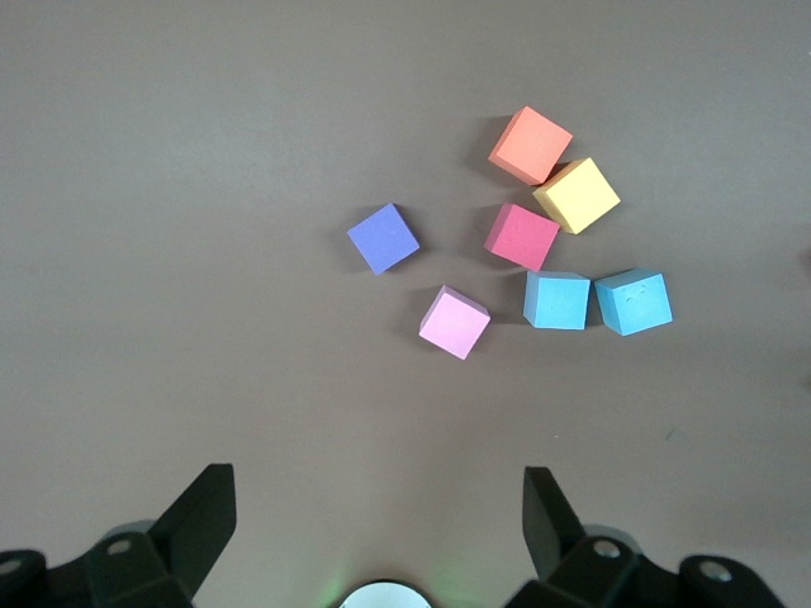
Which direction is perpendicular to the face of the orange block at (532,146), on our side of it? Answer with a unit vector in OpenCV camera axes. [-0.01, 0.21, -0.98]
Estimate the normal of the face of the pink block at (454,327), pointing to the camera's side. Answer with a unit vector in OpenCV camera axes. [-0.02, 0.20, -0.98]
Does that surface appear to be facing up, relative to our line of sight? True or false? False.
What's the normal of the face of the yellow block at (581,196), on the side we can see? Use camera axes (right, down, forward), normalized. [-0.02, 0.21, -0.98]
